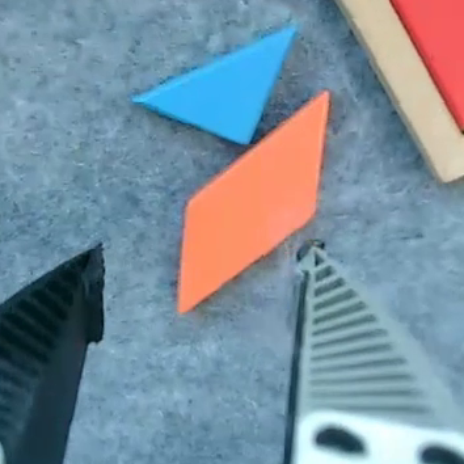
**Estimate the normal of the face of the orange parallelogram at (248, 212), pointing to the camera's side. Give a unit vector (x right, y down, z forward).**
(-0.01, 0.30, -0.95)

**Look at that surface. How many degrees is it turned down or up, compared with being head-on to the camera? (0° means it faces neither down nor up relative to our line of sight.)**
down by 16 degrees

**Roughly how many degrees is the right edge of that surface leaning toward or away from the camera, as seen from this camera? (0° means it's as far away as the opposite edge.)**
away by 1 degree

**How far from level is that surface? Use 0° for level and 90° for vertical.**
1 degree

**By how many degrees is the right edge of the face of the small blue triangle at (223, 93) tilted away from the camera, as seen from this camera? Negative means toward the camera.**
1

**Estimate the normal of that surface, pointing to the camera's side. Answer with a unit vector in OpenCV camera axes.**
(0.02, 0.34, -0.94)

